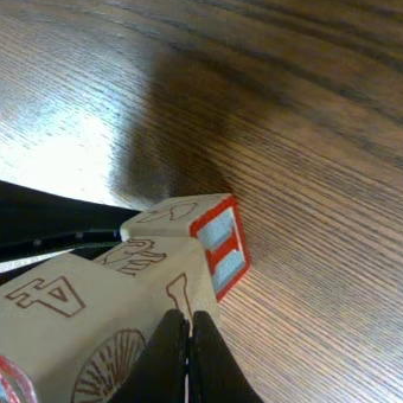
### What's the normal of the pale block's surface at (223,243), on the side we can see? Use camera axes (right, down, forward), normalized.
(0.81, -0.07, -0.58)

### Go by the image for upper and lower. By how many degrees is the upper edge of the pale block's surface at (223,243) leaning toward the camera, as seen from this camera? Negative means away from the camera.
-1

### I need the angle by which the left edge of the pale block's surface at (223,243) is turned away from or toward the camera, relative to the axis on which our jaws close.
Toward the camera by 52°.

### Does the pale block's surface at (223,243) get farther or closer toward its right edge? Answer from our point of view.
Farther.

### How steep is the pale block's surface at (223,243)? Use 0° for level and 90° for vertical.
90°.

